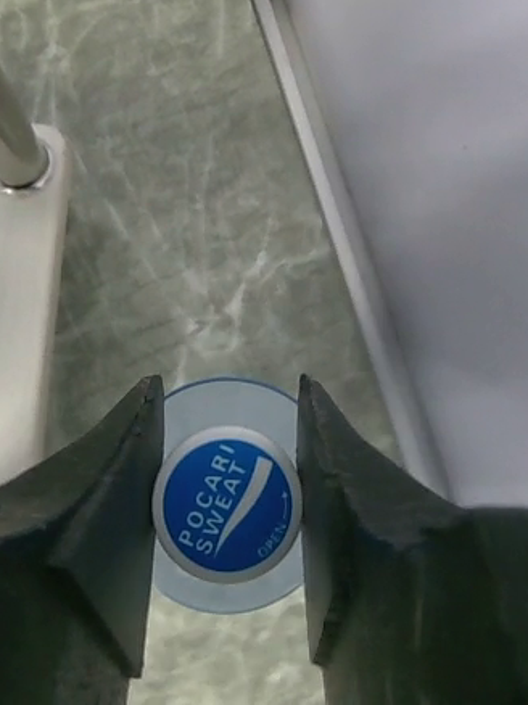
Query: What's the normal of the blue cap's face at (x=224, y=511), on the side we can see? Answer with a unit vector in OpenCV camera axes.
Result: [0.09, -0.22, -0.97]
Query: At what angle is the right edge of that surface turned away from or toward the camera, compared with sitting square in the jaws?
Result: away by 5°
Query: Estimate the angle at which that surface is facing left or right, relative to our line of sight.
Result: right by 2°
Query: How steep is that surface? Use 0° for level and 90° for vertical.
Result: 3°
